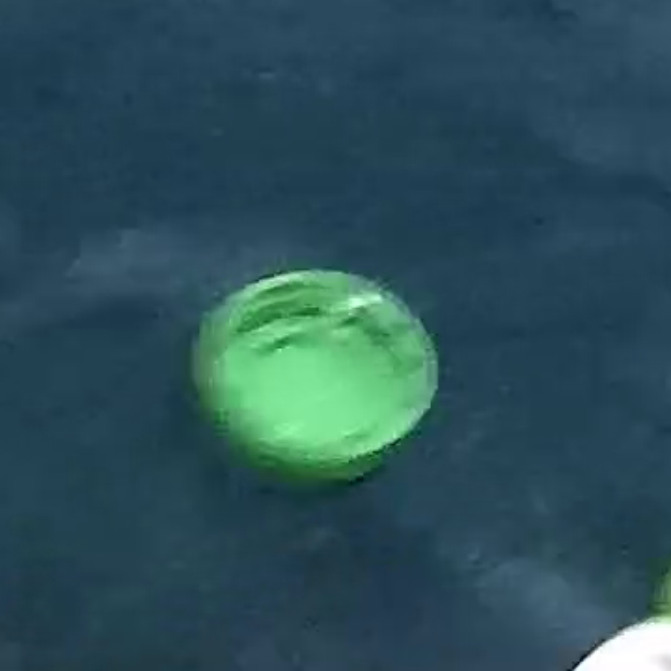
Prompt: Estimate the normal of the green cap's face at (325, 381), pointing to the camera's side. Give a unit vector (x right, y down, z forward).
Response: [0.14, -0.45, -0.88]

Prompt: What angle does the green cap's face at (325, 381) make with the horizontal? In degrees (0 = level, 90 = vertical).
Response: 8°

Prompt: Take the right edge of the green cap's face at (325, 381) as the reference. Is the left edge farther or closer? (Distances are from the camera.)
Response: closer

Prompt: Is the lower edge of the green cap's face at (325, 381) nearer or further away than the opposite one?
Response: nearer

